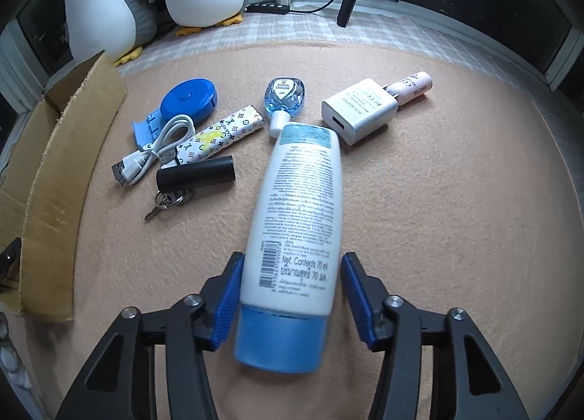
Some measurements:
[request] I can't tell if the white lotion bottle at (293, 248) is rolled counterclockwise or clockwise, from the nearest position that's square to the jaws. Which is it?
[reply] Clockwise
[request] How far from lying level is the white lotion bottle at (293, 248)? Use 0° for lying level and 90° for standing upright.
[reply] 1 deg
